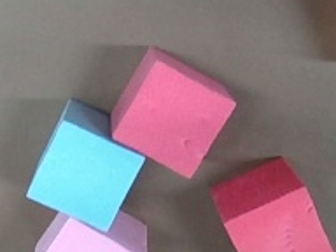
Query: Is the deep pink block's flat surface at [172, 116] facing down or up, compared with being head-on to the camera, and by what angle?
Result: down by 16 degrees
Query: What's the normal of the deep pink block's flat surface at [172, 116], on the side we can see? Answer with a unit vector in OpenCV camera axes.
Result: (0.11, 0.28, -0.95)
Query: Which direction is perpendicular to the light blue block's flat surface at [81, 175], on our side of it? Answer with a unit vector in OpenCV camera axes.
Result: (0.09, 0.29, -0.95)
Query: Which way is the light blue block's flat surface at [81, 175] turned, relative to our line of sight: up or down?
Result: down
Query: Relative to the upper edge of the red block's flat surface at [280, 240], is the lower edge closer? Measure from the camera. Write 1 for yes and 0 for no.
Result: 0
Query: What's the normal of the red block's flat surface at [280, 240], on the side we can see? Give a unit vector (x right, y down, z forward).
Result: (0.10, 0.29, -0.95)
